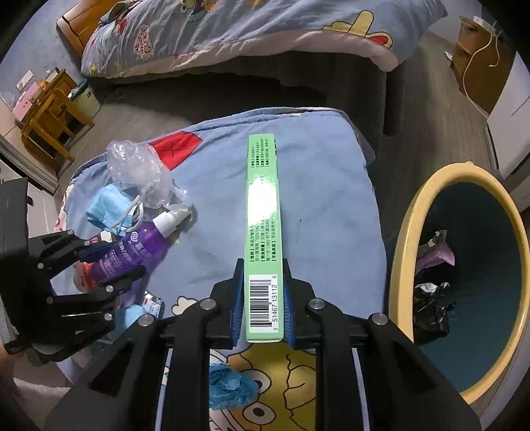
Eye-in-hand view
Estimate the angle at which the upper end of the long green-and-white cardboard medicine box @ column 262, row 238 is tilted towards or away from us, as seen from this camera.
22° away
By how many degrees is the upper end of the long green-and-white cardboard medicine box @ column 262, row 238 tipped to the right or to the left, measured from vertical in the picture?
1° left
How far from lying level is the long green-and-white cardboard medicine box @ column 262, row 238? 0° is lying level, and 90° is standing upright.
1°
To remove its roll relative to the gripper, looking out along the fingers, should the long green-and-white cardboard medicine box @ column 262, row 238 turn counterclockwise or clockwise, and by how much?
turn it 1° CW
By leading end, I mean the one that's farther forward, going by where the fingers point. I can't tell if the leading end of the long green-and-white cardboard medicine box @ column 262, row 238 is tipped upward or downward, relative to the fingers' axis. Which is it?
up
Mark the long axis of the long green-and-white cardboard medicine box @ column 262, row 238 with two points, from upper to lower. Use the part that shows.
column 260, row 133 and column 265, row 342
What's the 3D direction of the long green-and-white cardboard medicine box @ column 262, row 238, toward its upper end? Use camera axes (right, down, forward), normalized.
[-0.02, -0.92, 0.39]
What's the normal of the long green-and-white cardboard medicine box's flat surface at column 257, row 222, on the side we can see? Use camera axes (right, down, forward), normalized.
[-0.04, -0.39, -0.92]
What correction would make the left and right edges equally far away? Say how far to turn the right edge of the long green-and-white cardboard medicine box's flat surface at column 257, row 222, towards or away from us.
turn it 5° away from us
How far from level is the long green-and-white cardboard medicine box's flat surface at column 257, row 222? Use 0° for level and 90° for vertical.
8°
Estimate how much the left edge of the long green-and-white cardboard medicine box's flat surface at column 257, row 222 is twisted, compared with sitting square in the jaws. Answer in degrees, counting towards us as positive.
-3
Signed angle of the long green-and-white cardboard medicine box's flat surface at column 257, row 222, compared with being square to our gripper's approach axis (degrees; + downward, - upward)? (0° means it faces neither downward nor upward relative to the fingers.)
-37
